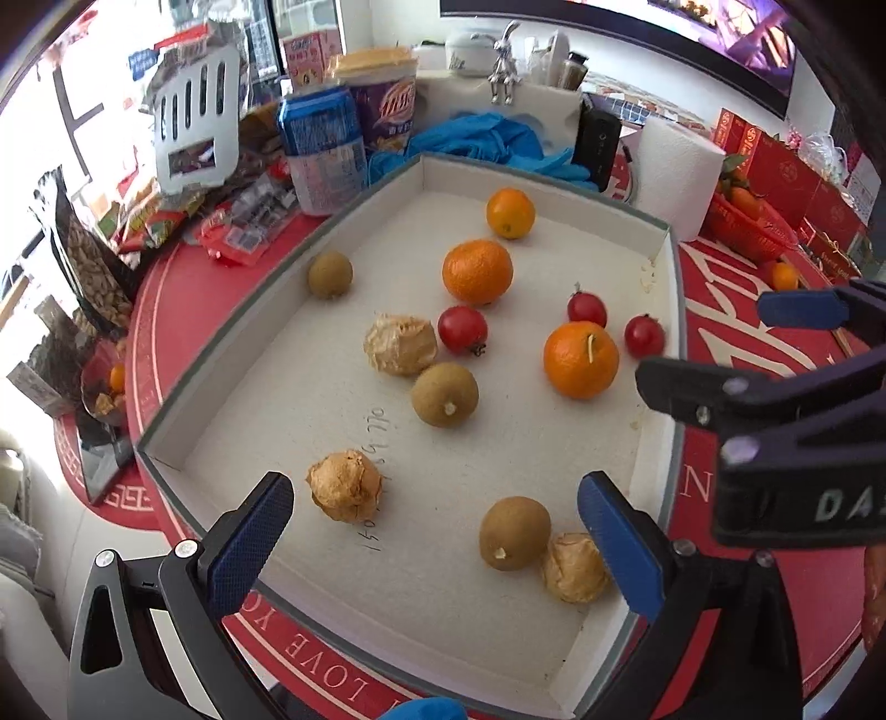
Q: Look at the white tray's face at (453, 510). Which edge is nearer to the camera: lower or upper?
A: the lower edge
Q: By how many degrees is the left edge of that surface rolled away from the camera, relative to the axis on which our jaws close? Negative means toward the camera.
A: 3
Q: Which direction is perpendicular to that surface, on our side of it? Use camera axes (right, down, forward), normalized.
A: (-0.01, -0.57, -0.82)
